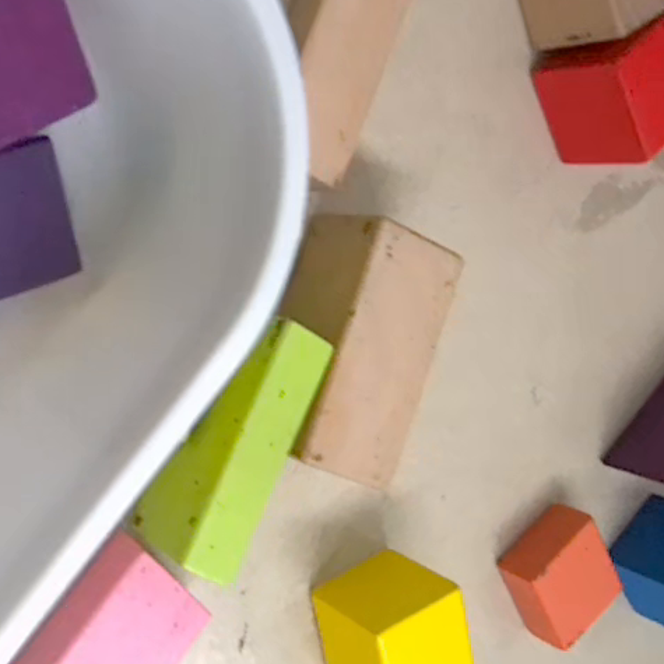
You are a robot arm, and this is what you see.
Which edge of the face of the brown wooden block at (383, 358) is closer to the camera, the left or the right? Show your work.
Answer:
Normal (right, down, forward): (0.56, 0.13, -0.82)
Result: left
